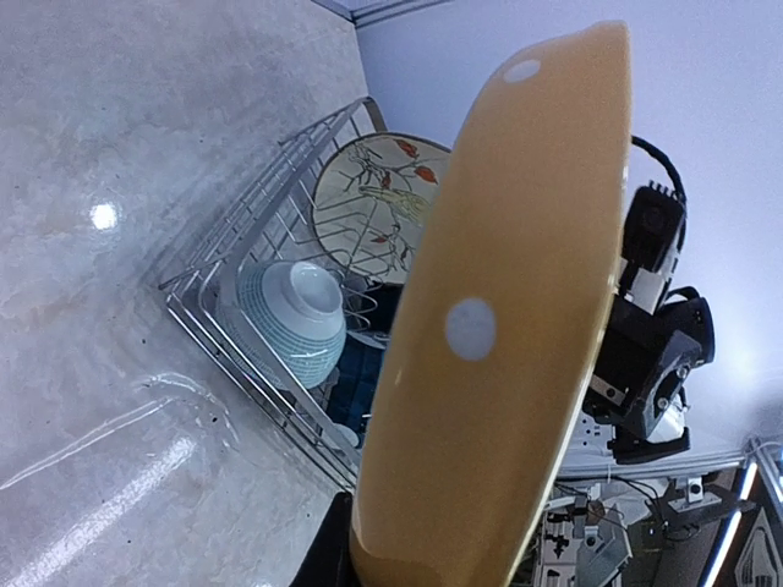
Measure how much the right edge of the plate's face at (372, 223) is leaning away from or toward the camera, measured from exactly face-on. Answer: 2 degrees away
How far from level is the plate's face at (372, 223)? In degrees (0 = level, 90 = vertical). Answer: 71 degrees
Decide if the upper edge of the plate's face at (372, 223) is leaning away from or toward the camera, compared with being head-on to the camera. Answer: toward
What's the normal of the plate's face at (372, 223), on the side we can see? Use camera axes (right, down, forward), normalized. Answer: (0.06, 0.59, -0.81)
